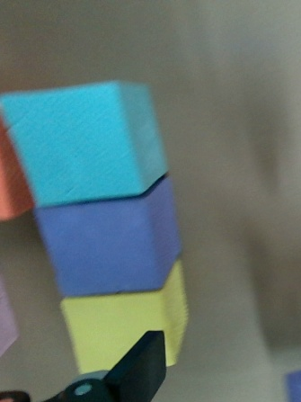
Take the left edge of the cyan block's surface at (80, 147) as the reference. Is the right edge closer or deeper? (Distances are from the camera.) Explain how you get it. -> Normal (right, down, forward): (-0.24, 0.31, -0.92)
Result: closer
